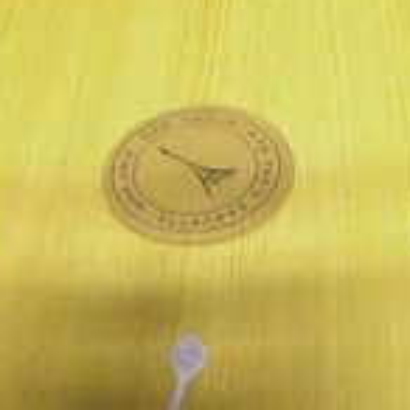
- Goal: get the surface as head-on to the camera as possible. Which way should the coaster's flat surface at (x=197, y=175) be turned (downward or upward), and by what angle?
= Turn it down by 31 degrees
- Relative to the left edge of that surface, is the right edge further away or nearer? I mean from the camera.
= Nearer
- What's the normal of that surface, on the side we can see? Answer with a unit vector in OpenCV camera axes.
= (-0.11, -0.48, -0.87)
